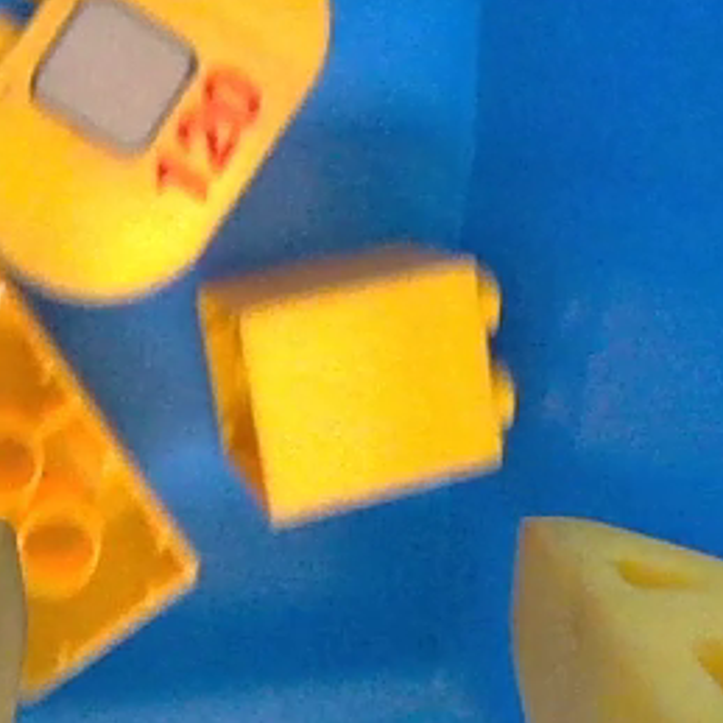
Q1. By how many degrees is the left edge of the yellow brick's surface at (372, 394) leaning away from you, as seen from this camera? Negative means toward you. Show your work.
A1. Normal (right, down, forward): [0.33, 0.16, -0.93]
Result: -20

